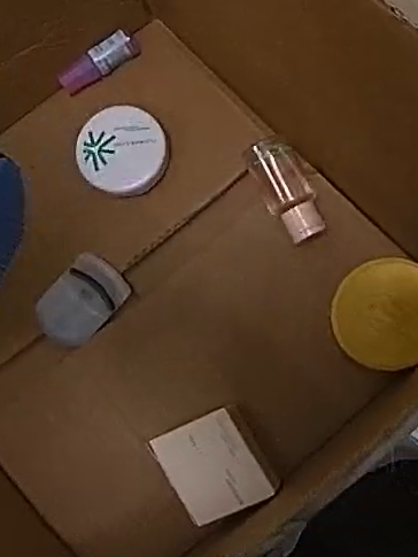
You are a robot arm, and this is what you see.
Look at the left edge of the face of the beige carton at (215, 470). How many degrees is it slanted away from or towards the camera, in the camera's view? away from the camera by 7°
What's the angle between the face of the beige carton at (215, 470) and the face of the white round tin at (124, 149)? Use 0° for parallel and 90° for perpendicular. 2°
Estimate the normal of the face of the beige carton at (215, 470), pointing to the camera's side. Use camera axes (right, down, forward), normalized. [-0.13, -0.16, -0.98]
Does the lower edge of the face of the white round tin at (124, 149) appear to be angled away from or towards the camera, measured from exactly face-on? towards the camera
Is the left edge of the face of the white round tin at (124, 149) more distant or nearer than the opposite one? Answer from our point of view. more distant
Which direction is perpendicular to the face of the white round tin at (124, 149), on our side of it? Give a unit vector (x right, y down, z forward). [-0.17, -0.14, -0.98]
